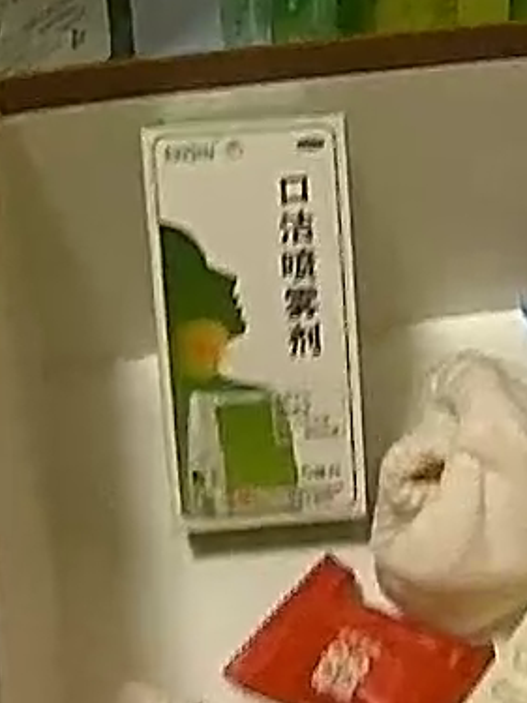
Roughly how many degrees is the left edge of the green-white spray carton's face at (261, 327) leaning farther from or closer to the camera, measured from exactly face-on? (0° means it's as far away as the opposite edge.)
2 degrees closer
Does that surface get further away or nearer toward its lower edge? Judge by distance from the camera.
Further away
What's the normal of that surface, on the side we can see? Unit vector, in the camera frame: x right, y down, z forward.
x=0.04, y=0.19, z=-0.98
